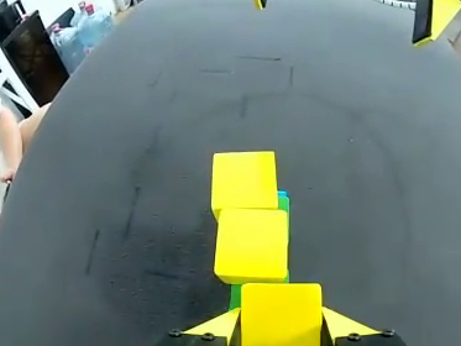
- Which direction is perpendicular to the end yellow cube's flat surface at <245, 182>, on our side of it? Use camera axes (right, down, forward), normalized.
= x=-0.08, y=-0.49, z=-0.87
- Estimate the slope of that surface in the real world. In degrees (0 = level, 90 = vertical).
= 1°.
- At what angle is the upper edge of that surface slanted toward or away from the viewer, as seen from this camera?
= Away by 27°.
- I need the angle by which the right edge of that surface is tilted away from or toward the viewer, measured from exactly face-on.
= Toward by 2°.
